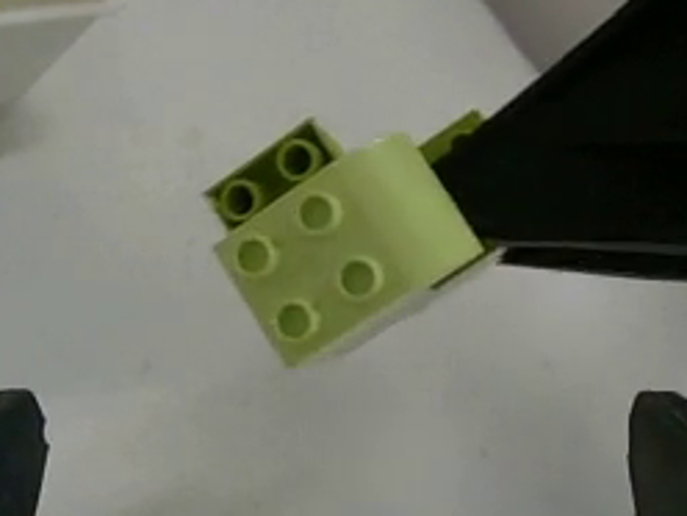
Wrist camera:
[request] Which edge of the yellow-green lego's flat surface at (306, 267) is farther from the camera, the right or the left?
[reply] Left
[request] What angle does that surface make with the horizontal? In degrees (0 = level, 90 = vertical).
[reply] 66 degrees
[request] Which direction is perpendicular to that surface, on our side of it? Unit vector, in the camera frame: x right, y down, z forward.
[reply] (-0.29, -0.08, -0.95)
